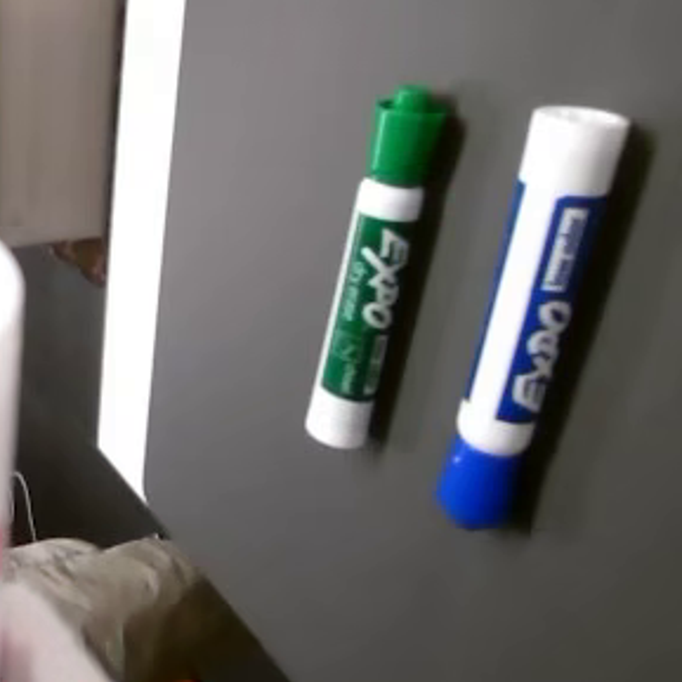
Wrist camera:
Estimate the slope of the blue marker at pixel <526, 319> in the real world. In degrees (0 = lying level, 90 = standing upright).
0°.
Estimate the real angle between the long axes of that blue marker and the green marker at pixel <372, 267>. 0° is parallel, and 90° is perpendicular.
2°.
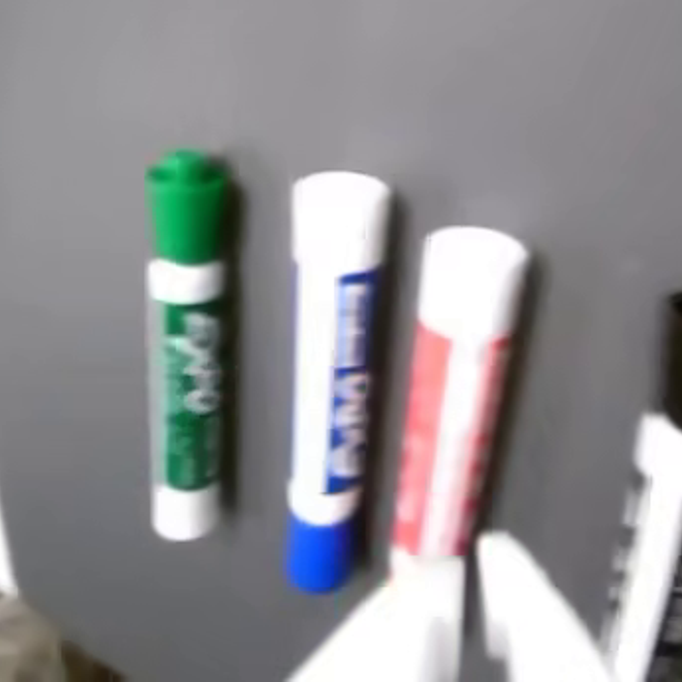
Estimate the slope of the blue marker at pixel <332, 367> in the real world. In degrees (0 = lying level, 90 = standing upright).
0°.
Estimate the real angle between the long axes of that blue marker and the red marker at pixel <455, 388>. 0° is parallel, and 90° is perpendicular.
1°.
